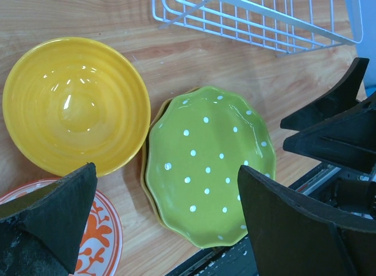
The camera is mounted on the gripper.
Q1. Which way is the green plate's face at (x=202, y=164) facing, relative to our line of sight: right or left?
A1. right

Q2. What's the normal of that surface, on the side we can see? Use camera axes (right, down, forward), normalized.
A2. (0.52, -0.09, -0.85)

